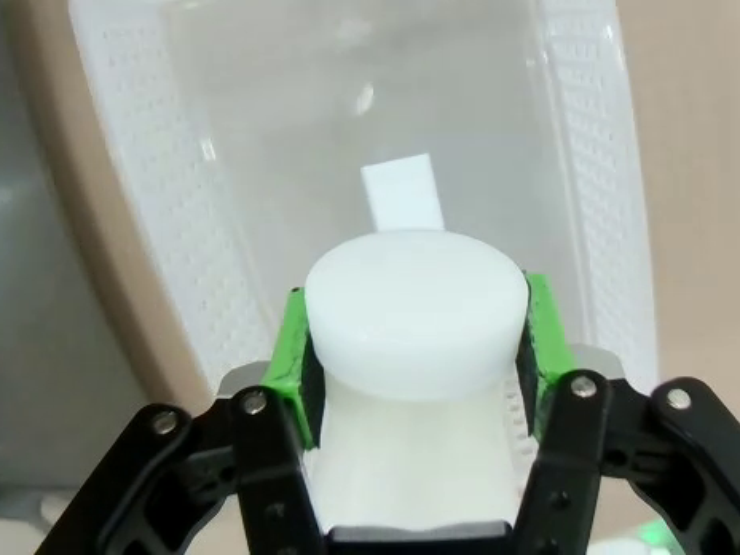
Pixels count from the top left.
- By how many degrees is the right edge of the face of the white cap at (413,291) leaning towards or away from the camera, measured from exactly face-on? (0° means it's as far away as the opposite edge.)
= 2° towards.
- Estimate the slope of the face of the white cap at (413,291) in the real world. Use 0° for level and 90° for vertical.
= 73°.
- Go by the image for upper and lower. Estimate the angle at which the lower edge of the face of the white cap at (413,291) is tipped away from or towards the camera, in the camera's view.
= 47° towards.
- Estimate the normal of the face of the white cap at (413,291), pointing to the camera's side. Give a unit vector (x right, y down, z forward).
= (-0.07, -0.74, -0.67)
